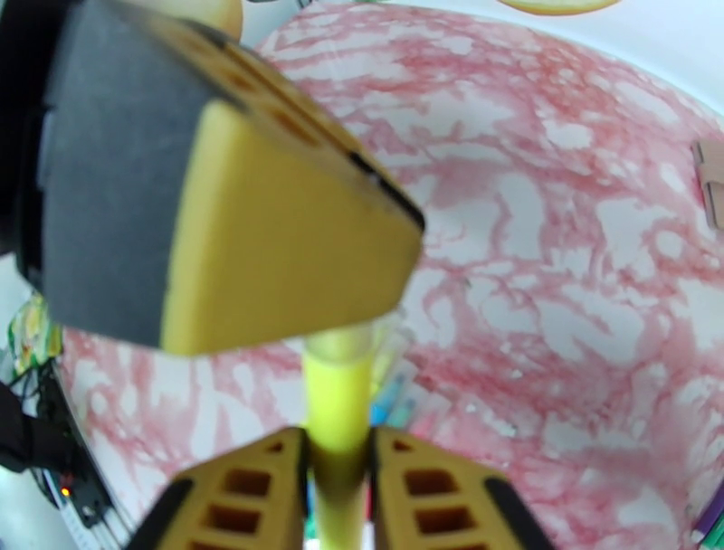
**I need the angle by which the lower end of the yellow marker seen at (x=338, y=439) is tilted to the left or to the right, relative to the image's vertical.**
to the left by 1°

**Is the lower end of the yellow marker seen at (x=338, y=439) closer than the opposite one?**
no

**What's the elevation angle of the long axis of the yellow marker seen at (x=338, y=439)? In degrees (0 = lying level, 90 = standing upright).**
35°

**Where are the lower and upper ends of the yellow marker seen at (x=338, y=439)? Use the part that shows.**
(x=337, y=549) and (x=340, y=323)

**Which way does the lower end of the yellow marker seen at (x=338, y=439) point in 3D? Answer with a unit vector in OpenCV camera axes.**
x=-0.03, y=0.98, z=0.21

